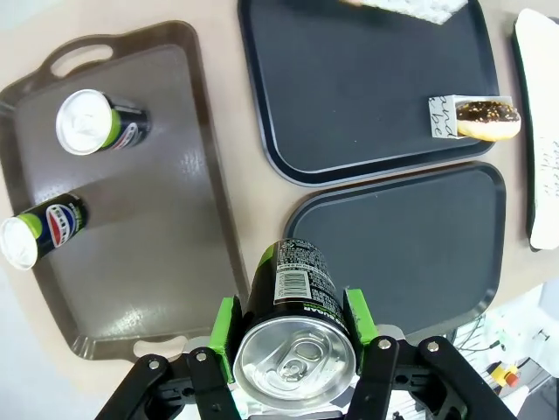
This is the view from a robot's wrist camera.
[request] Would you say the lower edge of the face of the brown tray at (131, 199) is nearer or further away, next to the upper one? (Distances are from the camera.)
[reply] further away
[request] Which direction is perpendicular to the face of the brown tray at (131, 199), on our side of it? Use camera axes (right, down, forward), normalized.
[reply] [0.11, 0.25, -0.96]
